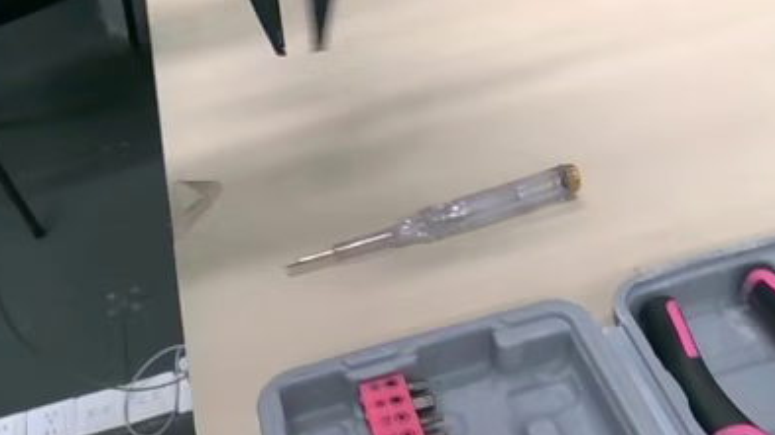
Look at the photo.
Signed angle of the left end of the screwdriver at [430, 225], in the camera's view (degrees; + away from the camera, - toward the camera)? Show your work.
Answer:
Ends: left [287, 269]; right [581, 178]
Axis, right to left (right, down, forward): [-0.95, 0.28, -0.11]
Result: -10
